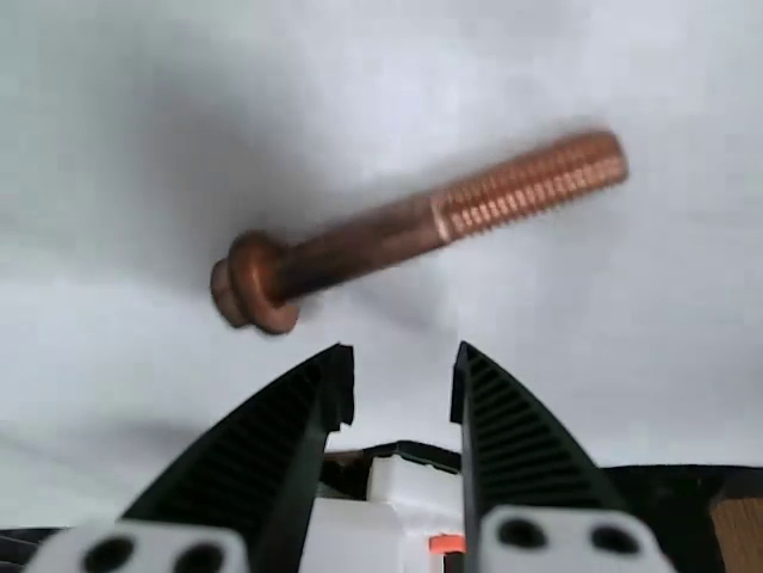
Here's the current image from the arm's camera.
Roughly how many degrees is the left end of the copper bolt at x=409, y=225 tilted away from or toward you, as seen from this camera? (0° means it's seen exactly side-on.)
19 deg away

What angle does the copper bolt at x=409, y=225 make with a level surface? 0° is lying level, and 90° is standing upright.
3 deg

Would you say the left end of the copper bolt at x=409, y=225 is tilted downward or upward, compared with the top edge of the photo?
Down

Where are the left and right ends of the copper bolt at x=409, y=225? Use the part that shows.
x=213, y=300 and x=622, y=144

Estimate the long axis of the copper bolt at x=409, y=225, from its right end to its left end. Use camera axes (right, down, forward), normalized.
[-0.88, 0.30, 0.36]

